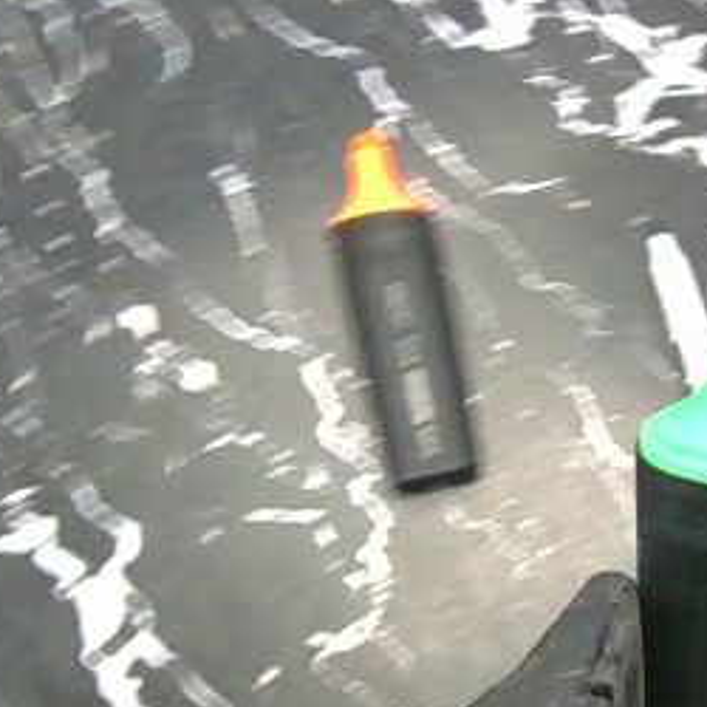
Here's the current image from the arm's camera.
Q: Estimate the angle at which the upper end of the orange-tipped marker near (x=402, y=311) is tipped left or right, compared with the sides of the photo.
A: 11° left
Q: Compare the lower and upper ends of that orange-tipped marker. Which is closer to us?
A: lower
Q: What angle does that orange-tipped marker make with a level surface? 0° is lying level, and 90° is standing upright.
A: 4°
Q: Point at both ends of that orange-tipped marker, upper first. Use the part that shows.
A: (x=366, y=129) and (x=437, y=487)
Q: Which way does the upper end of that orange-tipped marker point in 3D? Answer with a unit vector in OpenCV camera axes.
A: [-0.17, -0.95, 0.26]
